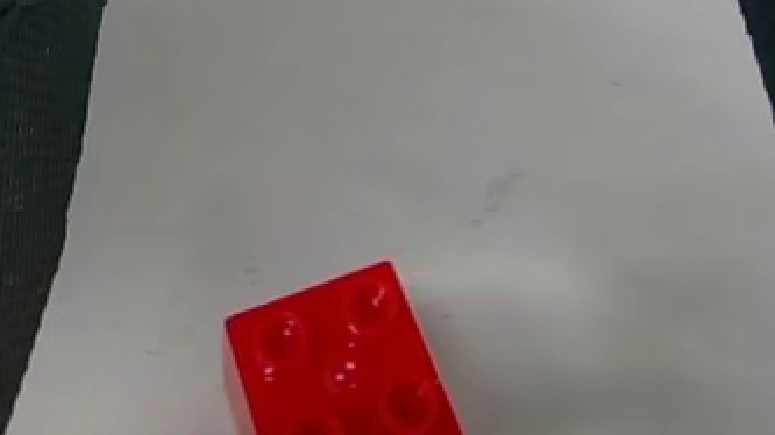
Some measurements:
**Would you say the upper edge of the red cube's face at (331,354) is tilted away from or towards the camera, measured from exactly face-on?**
Away

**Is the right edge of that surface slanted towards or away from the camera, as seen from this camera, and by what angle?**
Away by 7°

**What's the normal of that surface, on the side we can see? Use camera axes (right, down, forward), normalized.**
(0.16, -0.37, -0.92)

